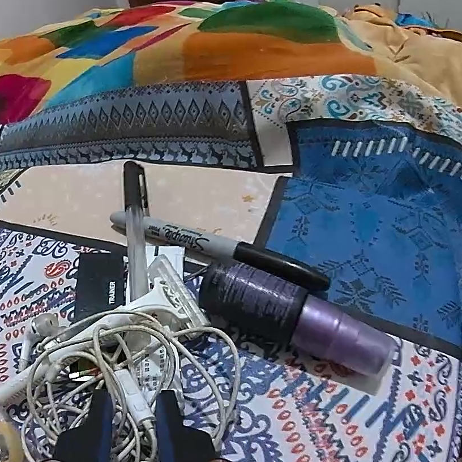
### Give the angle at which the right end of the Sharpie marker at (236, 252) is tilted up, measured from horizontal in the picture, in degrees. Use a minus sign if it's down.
-17

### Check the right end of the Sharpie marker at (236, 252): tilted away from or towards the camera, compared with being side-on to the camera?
towards

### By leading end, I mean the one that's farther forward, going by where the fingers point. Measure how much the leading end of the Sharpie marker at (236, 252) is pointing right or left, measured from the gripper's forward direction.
left by 52 degrees

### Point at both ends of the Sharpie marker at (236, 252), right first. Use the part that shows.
(329, 283) and (141, 226)

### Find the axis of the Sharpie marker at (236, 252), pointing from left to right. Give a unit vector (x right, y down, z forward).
(0.91, 0.23, -0.35)

